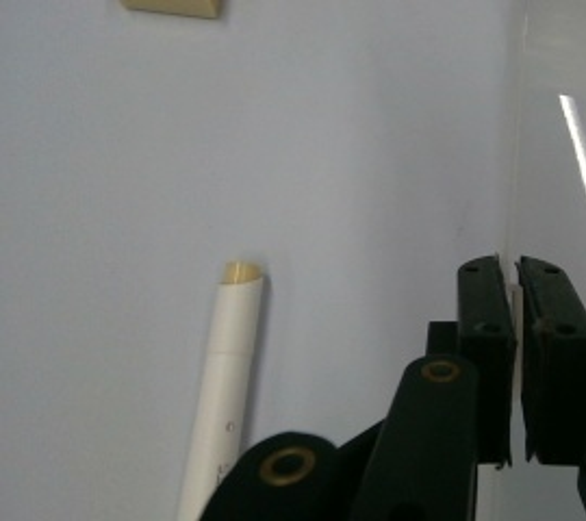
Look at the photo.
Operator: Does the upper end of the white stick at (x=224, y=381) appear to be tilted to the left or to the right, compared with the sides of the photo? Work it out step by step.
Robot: Ends: upper (x=248, y=261); lower (x=198, y=519)
Result: To the right
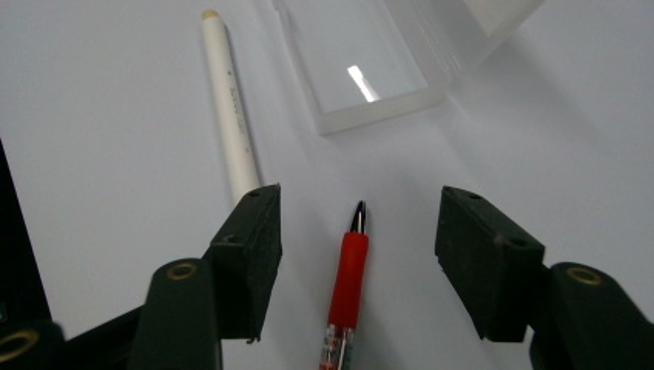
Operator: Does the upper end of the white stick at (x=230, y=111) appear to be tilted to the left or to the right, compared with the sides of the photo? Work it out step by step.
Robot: Ends: upper (x=209, y=10); lower (x=248, y=200)
Result: To the left
